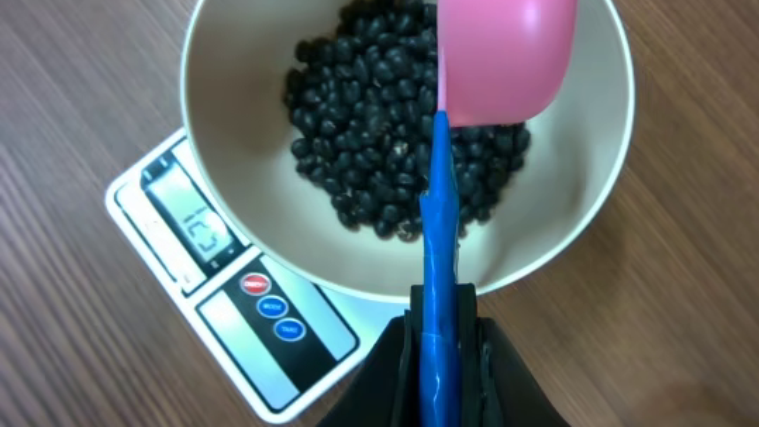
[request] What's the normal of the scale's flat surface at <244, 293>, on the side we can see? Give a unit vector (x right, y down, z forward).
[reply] [-0.15, -0.04, -0.99]
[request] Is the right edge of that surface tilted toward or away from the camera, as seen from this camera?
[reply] Toward.
